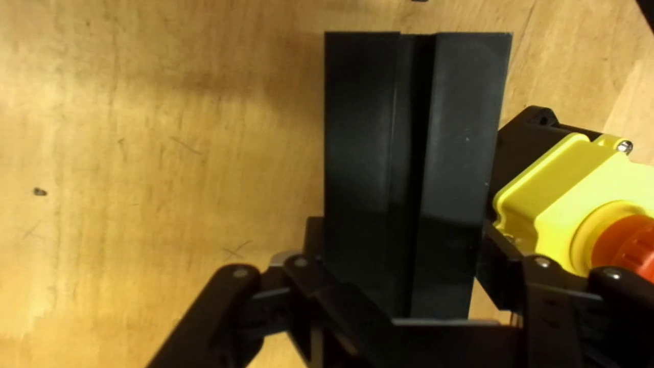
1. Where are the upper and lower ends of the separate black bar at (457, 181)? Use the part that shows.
(479, 33) and (436, 323)
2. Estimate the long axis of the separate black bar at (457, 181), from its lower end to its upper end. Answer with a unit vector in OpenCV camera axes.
x=0.01, y=-0.93, z=-0.35
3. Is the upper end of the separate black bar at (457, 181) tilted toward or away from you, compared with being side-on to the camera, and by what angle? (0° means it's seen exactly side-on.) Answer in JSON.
{"direction": "toward", "degrees": 22}
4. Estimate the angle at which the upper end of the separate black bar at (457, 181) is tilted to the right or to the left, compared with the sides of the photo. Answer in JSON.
{"direction": "right", "degrees": 8}
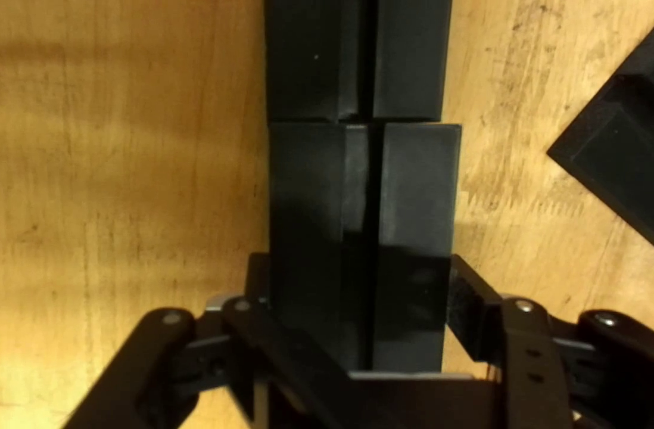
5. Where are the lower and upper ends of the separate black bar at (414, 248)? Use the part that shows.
(403, 374) and (424, 124)
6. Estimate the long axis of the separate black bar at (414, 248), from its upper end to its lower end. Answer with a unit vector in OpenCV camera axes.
x=-0.04, y=0.98, z=0.20
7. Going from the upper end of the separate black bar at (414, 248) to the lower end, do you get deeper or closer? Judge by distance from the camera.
deeper
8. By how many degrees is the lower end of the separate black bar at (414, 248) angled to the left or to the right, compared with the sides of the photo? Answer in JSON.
{"direction": "left", "degrees": 5}
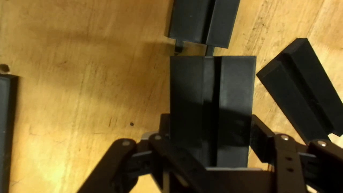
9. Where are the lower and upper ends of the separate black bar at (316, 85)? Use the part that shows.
(339, 135) and (296, 38)
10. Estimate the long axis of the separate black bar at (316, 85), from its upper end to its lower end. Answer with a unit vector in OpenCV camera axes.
x=0.58, y=0.75, z=0.32
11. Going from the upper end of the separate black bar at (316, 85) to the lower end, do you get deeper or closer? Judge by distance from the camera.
deeper
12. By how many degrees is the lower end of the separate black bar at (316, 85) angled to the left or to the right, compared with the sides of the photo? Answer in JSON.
{"direction": "right", "degrees": 24}
